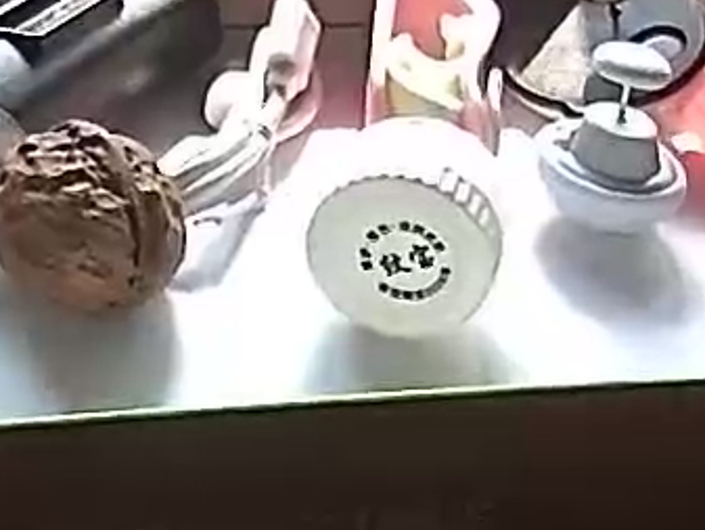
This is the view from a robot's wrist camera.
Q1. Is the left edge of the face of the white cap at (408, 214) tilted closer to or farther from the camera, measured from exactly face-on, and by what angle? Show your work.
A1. Normal (right, down, forward): (-0.09, 0.47, -0.88)
Result: Farther by 3 degrees

